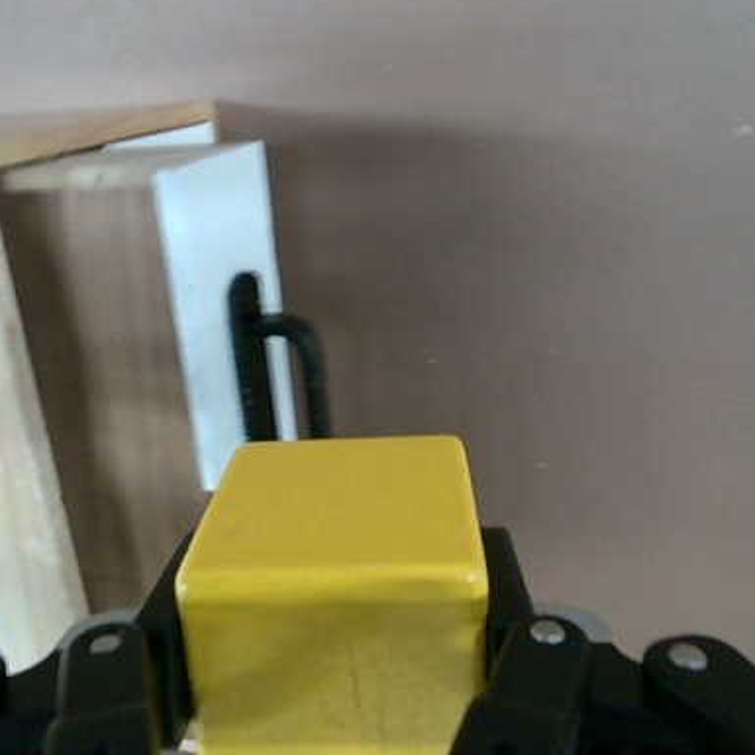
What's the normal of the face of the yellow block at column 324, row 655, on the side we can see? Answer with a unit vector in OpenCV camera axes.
(-0.03, 0.39, -0.92)

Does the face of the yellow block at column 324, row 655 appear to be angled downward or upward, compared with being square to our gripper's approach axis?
Downward.

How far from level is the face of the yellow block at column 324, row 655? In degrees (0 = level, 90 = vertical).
15°.

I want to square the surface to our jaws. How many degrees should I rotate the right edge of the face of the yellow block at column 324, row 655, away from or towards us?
Turn it away from us by 1°.

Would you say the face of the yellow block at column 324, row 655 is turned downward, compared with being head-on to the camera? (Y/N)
Y

